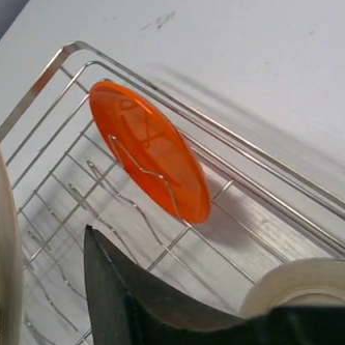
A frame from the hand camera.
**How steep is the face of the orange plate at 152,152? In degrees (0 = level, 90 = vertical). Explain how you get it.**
Normal (right, down, forward): [-0.70, 0.61, -0.35]
Up: [-0.32, -0.32, -0.89]
Result: 70°

